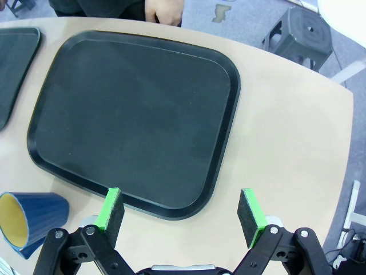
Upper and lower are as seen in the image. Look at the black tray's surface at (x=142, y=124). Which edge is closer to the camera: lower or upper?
lower

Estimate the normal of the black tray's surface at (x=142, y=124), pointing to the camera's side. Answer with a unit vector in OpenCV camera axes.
[-0.06, -0.13, -0.99]

